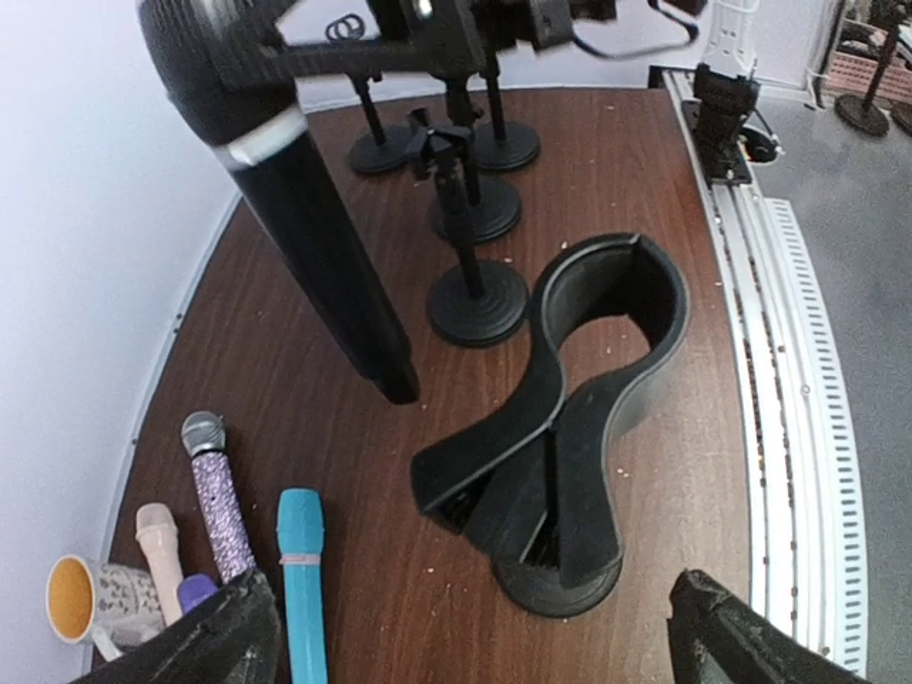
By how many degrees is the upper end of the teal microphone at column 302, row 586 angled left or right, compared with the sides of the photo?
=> left by 4°
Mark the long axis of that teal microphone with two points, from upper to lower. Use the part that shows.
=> column 298, row 489 and column 311, row 683
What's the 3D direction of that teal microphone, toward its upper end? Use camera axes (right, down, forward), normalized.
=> [-0.09, -0.90, 0.44]
